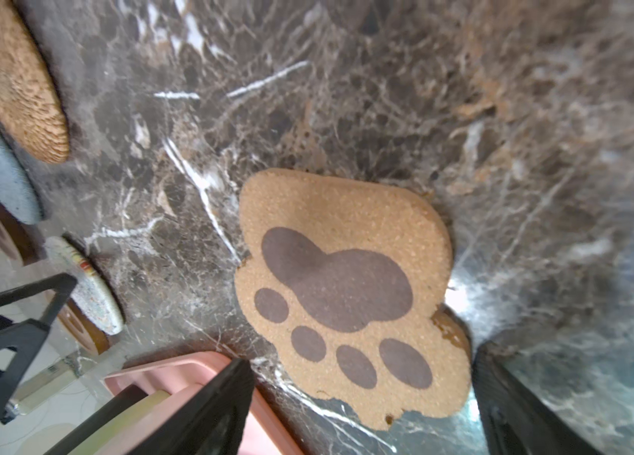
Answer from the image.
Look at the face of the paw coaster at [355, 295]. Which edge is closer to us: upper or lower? upper
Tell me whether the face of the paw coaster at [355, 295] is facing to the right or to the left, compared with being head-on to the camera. left
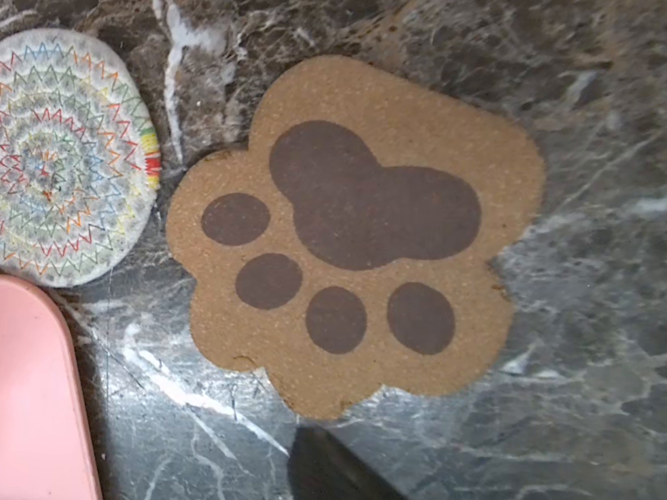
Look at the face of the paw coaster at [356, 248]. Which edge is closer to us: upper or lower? upper
